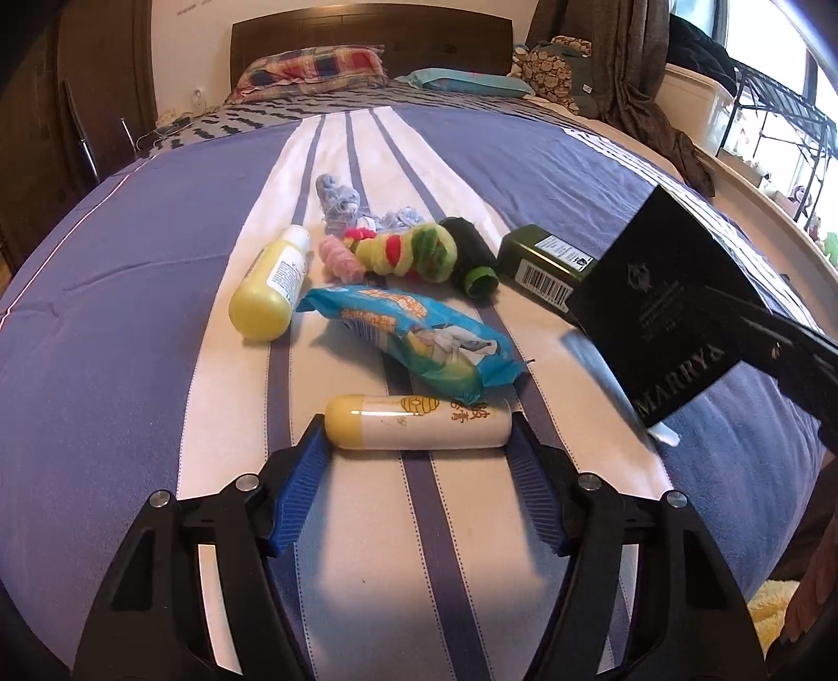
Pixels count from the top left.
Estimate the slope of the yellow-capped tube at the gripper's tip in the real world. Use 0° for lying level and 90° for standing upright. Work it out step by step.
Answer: Ends: right column 511, row 427; left column 324, row 418
Axis, left to right (right, down, forward): [1.00, 0.05, 0.01]
Up: [0.05, -0.65, -0.76]
Result: 0 degrees
